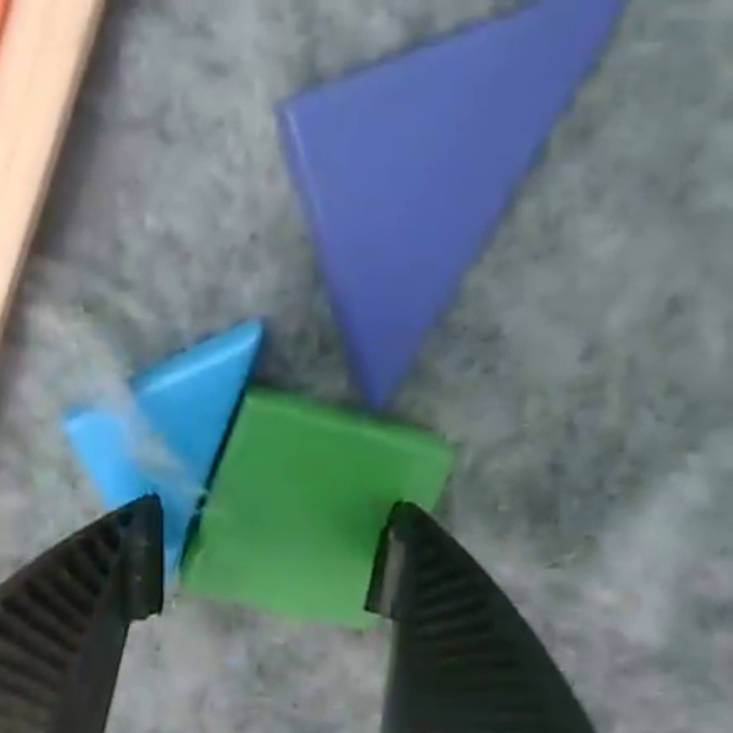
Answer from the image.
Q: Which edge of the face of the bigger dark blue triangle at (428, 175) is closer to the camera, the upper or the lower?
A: upper
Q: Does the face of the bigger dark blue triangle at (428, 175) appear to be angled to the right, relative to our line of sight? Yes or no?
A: yes
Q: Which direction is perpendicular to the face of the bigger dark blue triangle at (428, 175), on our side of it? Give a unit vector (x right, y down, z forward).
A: (0.23, 0.37, -0.90)
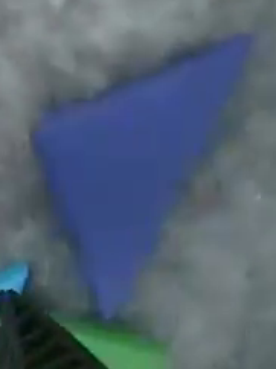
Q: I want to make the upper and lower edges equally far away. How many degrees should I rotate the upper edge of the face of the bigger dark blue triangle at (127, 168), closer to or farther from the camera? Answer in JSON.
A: {"turn": "farther", "degrees": 15}
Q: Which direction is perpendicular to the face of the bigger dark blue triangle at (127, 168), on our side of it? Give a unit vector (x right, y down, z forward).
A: (0.33, 0.26, -0.91)
